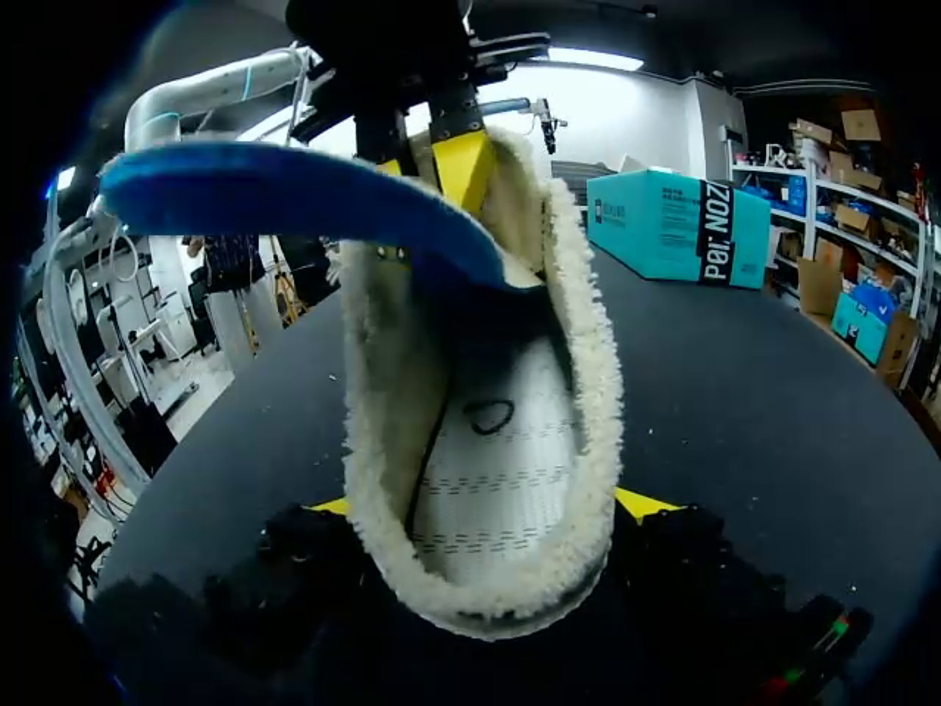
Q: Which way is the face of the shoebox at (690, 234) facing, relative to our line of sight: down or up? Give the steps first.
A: Normal (right, down, forward): x=-0.14, y=0.51, z=-0.85
Result: down
